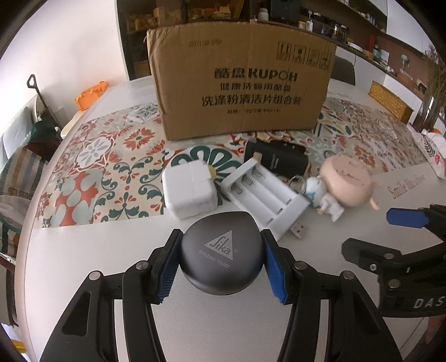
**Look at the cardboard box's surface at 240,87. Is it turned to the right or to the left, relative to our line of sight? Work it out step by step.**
Normal (right, down, forward): (0.19, 0.77, -0.61)
Result: right

